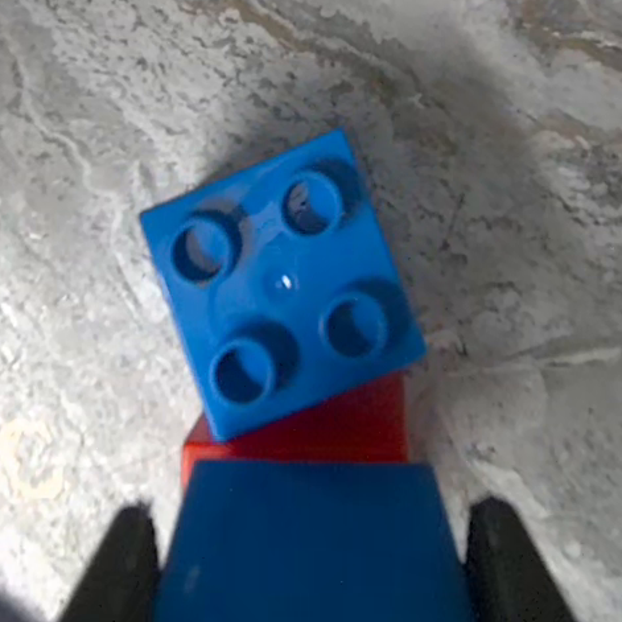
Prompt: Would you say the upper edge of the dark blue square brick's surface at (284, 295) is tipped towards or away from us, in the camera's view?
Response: Towards

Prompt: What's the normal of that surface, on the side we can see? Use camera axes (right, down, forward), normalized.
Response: (-0.06, 0.18, -0.98)

